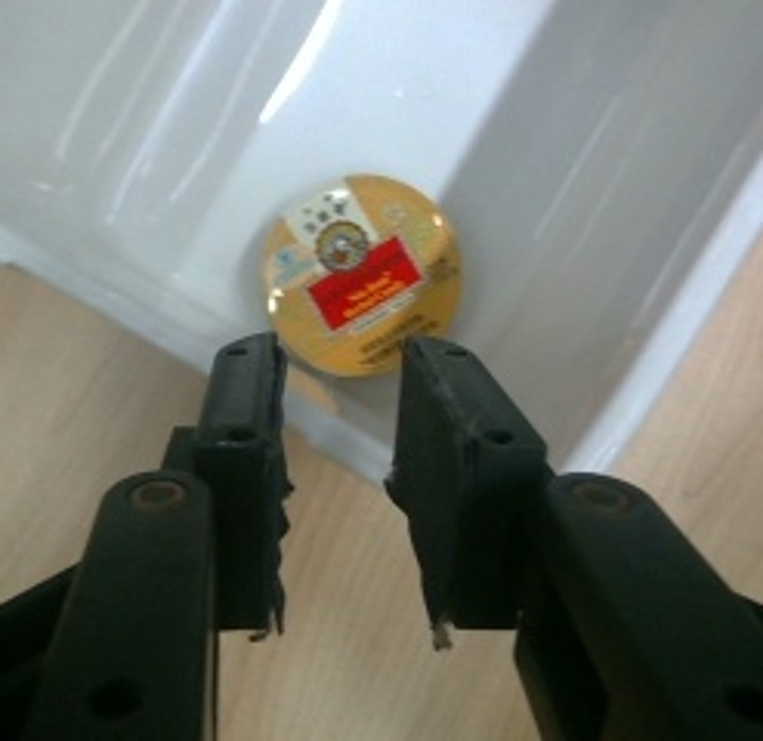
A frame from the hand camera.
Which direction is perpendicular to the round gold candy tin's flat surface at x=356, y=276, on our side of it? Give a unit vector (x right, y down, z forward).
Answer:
(0.07, 0.01, -1.00)
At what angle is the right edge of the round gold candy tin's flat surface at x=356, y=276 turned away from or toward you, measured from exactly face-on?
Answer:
2° away
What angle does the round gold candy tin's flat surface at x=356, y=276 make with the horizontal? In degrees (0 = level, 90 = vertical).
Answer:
1°
